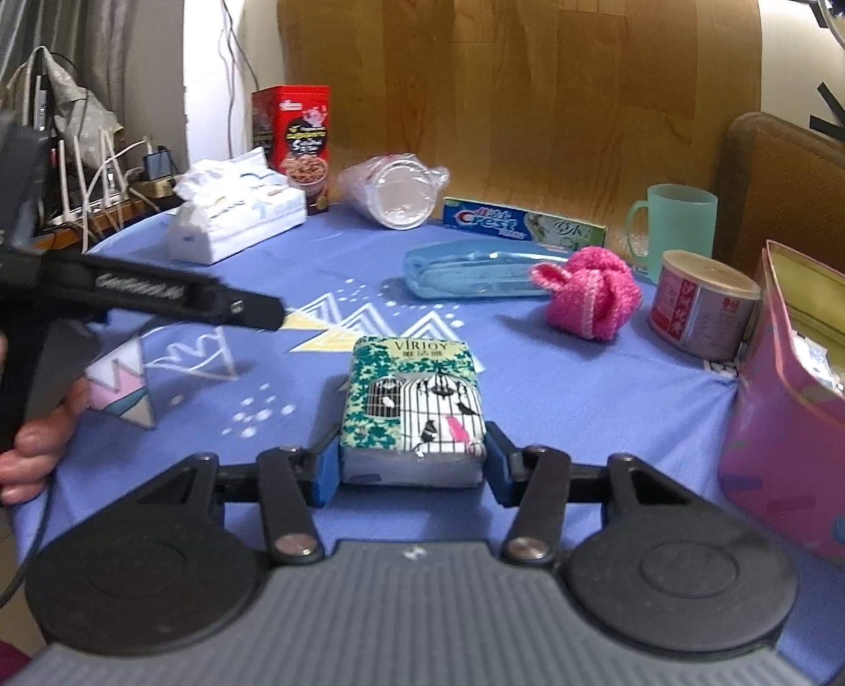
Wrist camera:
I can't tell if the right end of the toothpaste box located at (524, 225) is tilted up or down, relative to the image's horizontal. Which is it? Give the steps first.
Ends: right (604, 241); left (442, 212)
Result: Down.

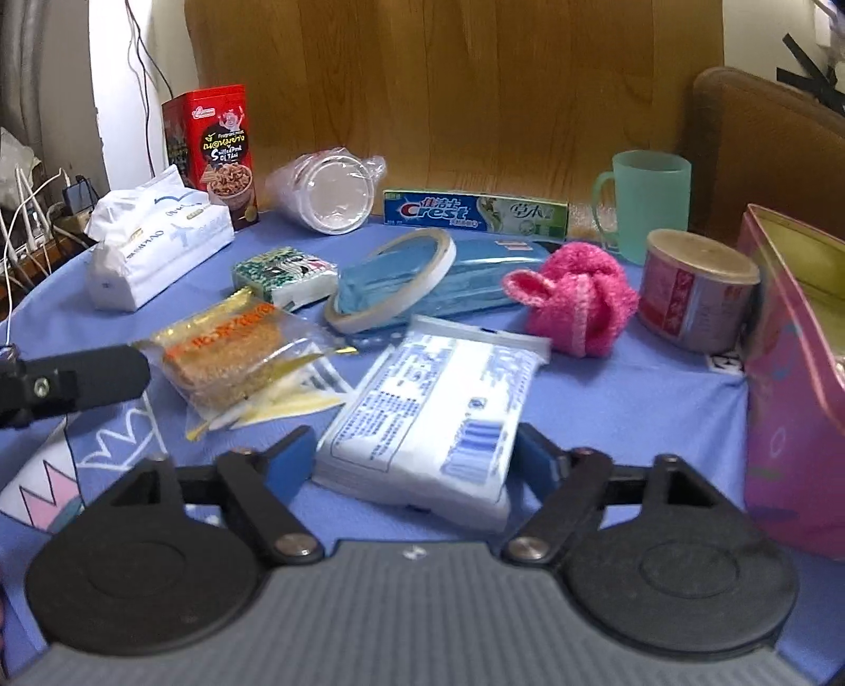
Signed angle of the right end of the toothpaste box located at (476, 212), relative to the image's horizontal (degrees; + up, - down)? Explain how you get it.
Ends: right (568, 222); left (383, 207)
Result: -5

